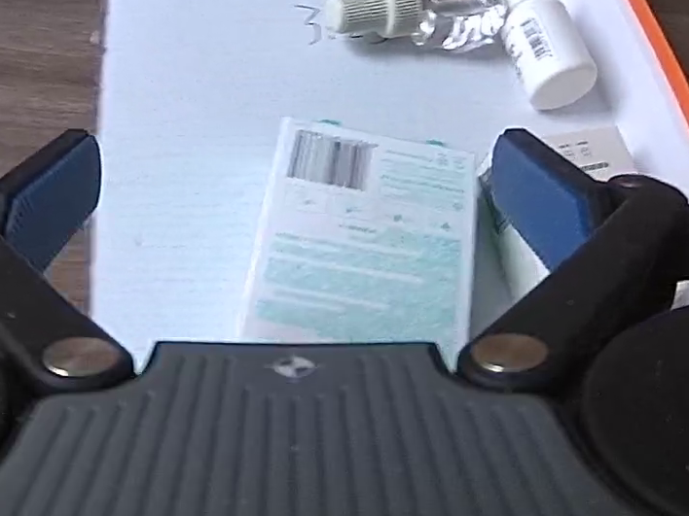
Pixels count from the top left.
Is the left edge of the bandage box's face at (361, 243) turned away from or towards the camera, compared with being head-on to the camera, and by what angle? 13 degrees towards the camera
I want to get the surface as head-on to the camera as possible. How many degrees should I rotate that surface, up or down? Turn it 24 degrees down
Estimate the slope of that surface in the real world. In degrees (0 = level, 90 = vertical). 1 degree
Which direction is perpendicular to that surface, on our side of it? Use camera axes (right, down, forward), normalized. x=0.18, y=-0.38, z=-0.91
